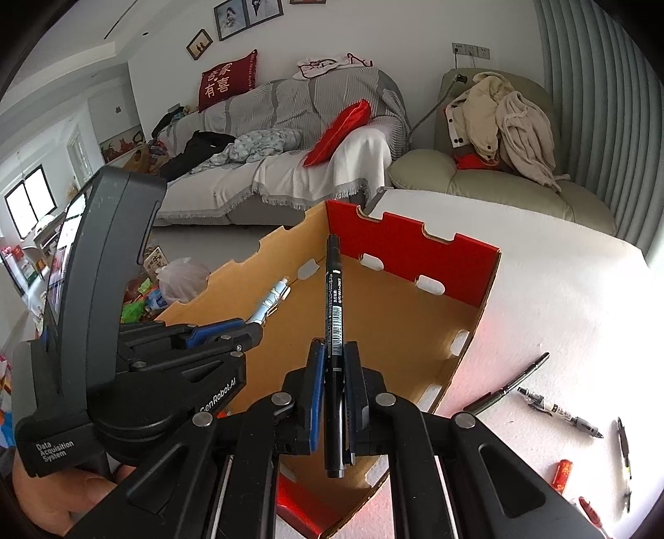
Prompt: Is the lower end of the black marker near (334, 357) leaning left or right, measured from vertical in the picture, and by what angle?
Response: 0 deg

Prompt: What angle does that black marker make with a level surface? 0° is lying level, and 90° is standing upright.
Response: 11 deg

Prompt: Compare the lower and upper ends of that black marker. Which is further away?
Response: upper

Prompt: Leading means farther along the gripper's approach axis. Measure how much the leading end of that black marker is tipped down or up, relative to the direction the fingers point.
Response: up by 39 deg

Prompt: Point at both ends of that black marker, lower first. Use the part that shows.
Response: (334, 477) and (334, 234)

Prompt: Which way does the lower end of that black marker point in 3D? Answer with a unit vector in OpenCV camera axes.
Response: [-0.01, 0.77, -0.64]

